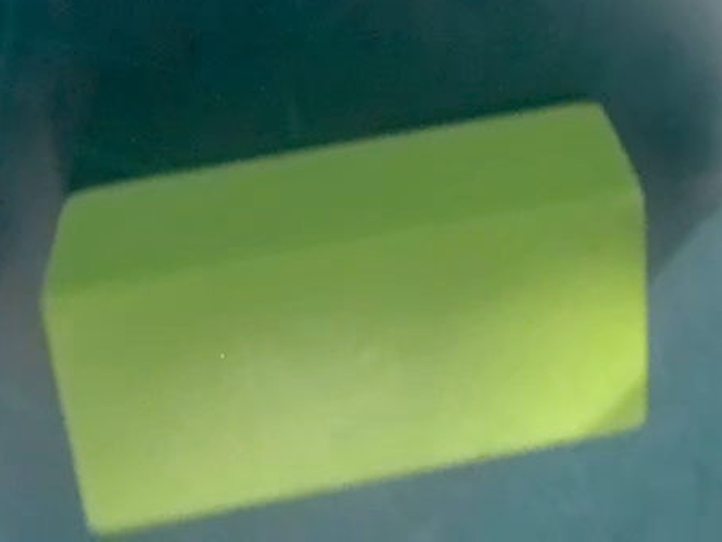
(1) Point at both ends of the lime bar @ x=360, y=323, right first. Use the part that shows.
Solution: x=659, y=262 and x=47, y=386
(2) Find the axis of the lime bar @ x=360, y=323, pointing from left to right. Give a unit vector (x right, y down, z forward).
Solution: [0.99, -0.16, -0.01]
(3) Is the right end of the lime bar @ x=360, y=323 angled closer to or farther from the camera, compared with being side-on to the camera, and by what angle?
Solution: 1 deg closer
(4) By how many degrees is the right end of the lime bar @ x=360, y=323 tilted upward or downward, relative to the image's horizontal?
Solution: 11 deg up
